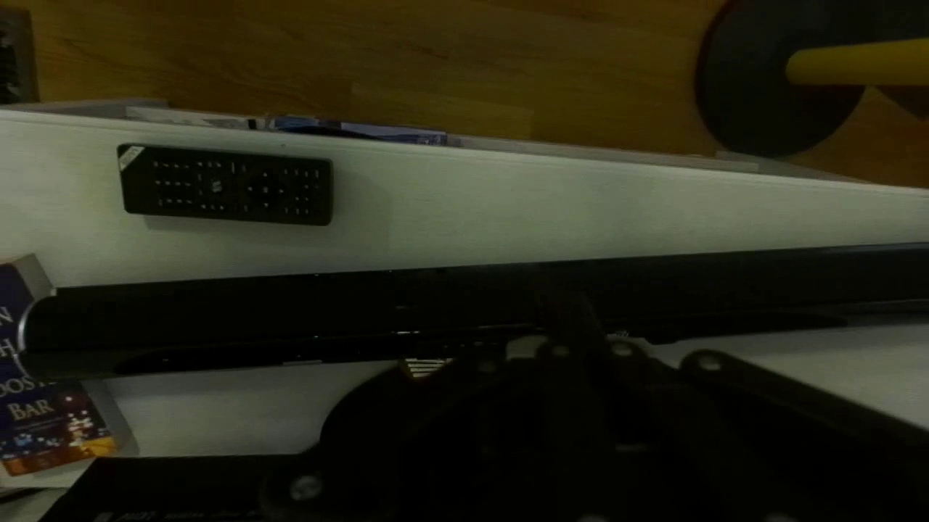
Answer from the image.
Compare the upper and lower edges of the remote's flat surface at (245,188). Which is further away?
The lower edge.
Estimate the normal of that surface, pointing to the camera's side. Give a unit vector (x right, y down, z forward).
[0.09, 0.32, -0.94]
